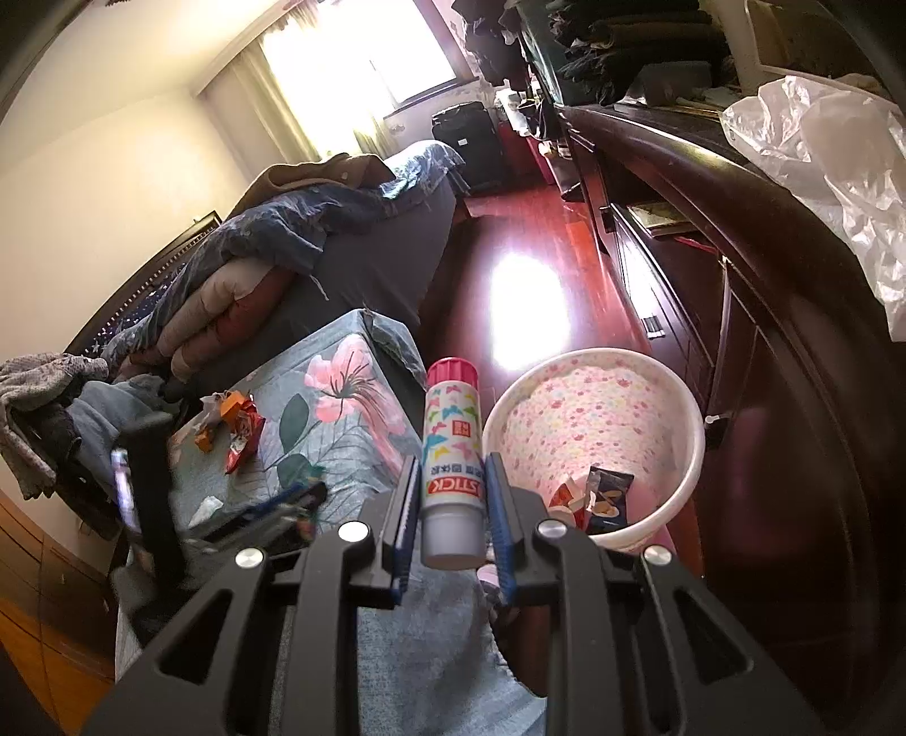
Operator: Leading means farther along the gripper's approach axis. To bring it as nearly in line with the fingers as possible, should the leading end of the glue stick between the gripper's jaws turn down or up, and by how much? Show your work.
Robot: Ends: upper (451, 358); lower (454, 569)
Axis, lower to upper (right, down, forward): (-0.01, -0.68, 0.74)
Fingers: (0.00, -0.23, 0.97)
Result: Turn it 29 deg down
